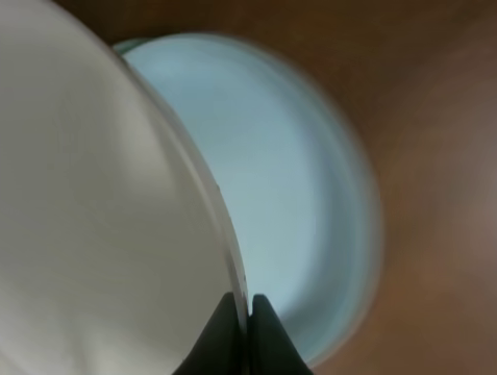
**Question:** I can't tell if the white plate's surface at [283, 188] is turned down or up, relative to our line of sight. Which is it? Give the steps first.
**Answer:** Normal (right, down, forward): (-0.23, 0.23, -0.95)
Result: down

